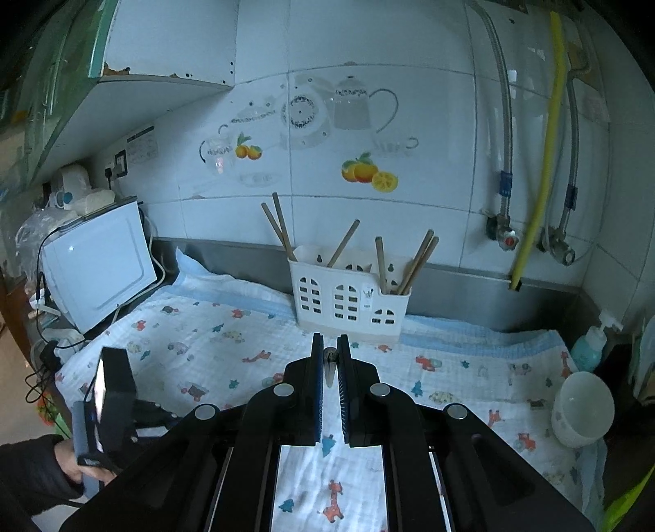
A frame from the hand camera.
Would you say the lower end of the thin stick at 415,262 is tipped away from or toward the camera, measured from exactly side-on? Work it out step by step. Ends: lower 397,294; upper 431,229
Axis, upper to lower (right, down, forward): (-0.04, 0.57, 0.82)
Result: away from the camera
